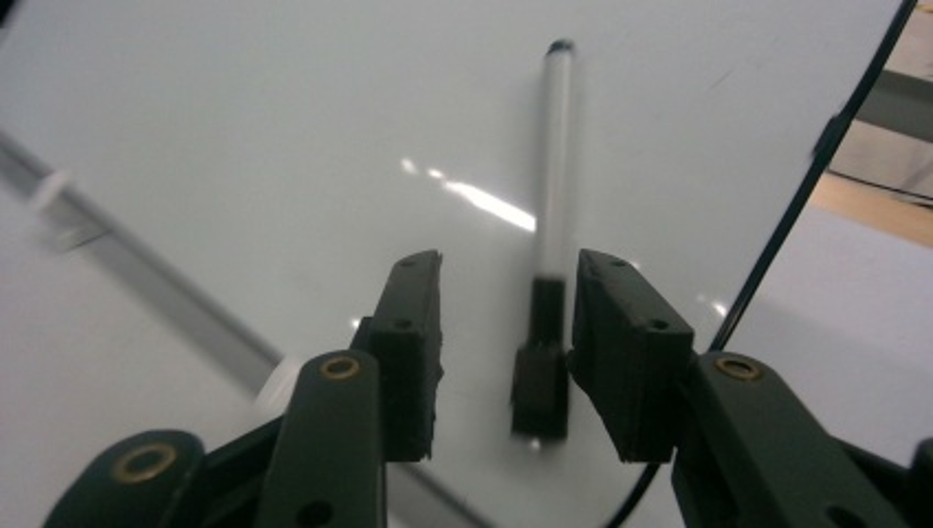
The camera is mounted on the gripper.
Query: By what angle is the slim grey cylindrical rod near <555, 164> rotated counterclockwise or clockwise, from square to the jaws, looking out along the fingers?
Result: 6 degrees CW
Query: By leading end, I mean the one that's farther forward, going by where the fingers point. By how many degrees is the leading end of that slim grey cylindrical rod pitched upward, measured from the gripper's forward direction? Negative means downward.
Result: 61
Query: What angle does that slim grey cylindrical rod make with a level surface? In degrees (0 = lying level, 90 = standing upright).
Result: 34 degrees
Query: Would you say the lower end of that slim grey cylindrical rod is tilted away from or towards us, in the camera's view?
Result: Towards
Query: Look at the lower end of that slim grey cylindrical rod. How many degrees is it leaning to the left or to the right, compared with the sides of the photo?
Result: 3 degrees left
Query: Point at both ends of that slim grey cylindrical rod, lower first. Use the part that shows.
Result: <548, 276> and <562, 40>
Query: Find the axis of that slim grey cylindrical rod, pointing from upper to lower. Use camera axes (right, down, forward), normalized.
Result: (-0.09, 0.98, -0.19)
